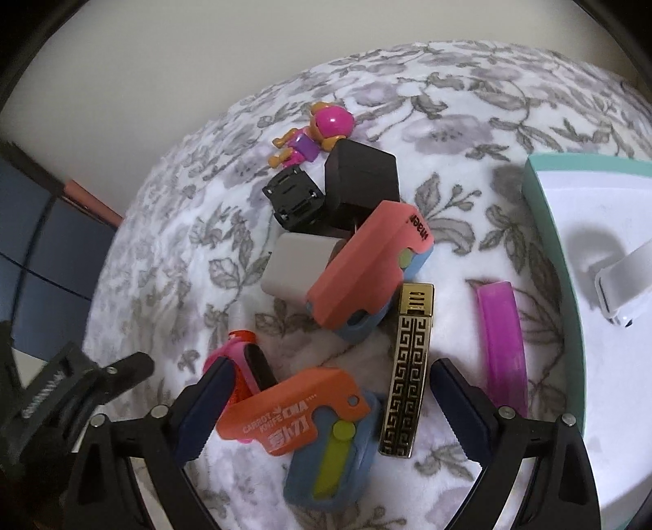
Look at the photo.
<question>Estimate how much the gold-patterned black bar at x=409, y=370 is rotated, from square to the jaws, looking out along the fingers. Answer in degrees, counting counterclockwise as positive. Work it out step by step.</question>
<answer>Ends: upper x=418, y=283; lower x=391, y=456
Axis, lower to upper (right, down, forward): x=0.19, y=-0.91, z=0.37
Fingers: x=0.02, y=-0.17, z=0.99
Result: -12</answer>
